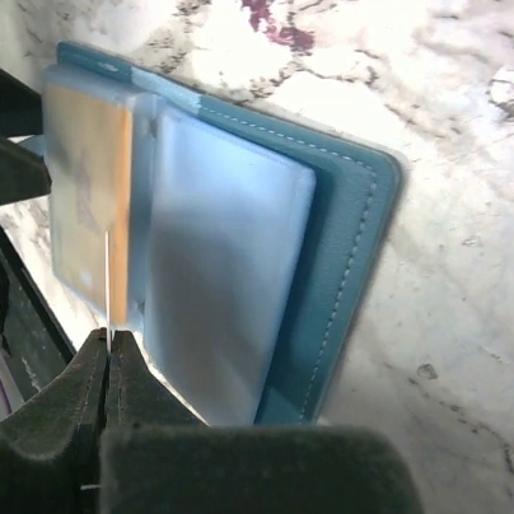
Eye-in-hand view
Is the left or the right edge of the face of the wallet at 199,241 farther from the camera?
left

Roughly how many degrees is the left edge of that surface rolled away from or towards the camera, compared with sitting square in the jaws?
away by 51°

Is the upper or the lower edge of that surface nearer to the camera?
upper

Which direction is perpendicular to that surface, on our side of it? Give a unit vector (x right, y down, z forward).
(-0.63, 0.25, -0.74)

